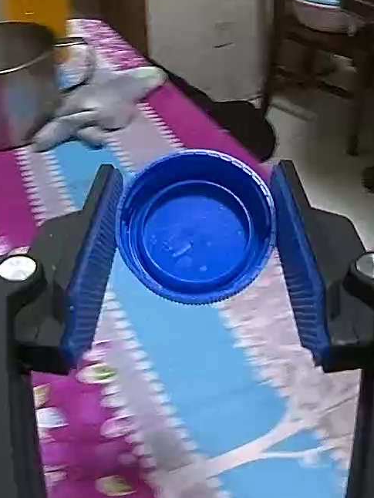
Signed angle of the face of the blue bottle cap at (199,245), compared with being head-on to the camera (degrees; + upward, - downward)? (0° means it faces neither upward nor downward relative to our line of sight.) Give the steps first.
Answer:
Normal (right, down, forward): [0.01, -0.19, -0.98]
Result: 11
